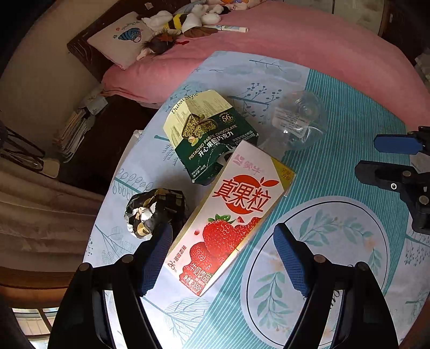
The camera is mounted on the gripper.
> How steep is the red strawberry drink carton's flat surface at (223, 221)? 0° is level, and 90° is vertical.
12°.
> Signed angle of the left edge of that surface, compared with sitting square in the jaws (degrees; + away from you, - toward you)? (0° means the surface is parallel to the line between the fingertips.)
18
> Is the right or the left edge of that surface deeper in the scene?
Left.
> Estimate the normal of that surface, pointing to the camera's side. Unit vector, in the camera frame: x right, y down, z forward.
(-0.33, -0.17, -0.93)
